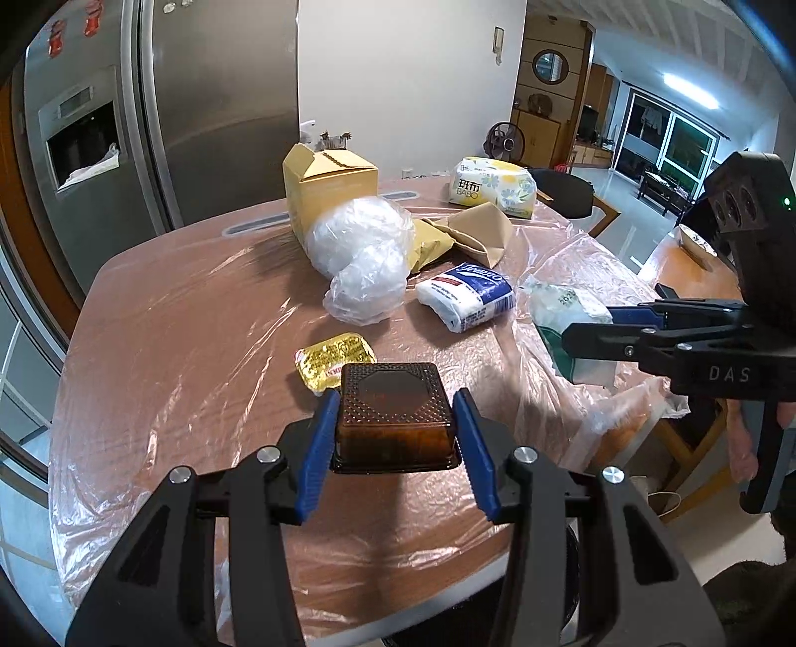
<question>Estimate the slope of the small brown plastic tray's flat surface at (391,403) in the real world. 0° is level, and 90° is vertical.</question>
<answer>15°</answer>
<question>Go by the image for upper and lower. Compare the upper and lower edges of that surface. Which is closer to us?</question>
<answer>the lower edge</answer>
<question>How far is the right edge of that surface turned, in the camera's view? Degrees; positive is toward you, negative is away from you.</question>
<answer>-3</answer>
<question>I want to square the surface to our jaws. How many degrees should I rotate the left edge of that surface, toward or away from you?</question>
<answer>turn it 2° away from me</answer>
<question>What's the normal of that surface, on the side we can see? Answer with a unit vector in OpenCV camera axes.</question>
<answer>x=0.05, y=-0.85, z=-0.52</answer>
